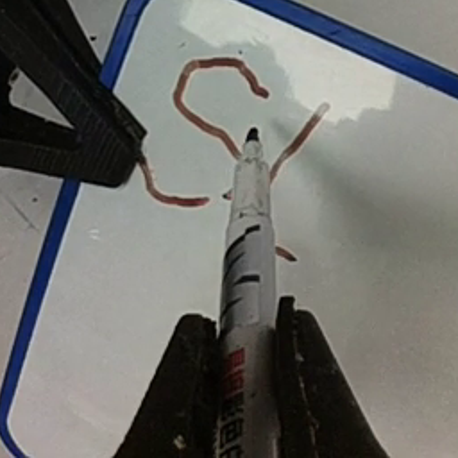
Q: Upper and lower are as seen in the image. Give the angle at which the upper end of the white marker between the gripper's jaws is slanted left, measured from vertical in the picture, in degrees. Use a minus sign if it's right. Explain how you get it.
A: Ends: upper (253, 129); lower (246, 457)
Result: -1
